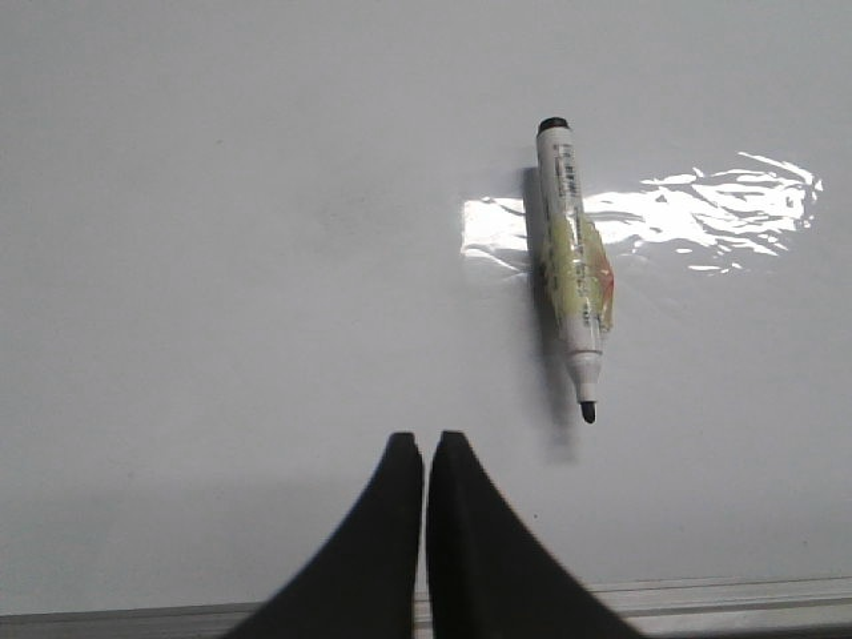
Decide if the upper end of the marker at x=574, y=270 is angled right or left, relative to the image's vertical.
Left.

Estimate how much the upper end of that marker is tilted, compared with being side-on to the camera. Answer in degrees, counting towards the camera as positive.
-20

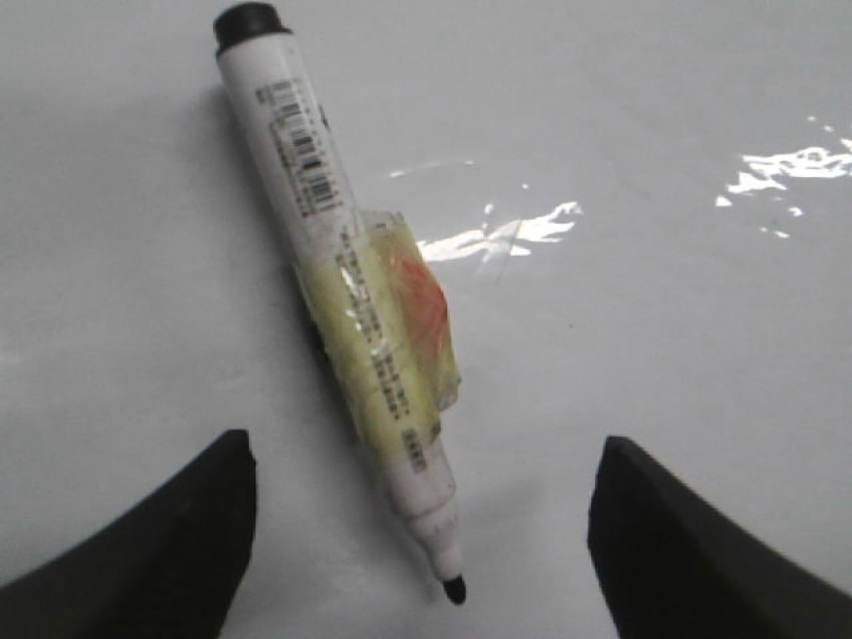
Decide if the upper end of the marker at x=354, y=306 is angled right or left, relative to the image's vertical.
Left.

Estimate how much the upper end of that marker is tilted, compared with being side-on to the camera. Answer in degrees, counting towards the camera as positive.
11

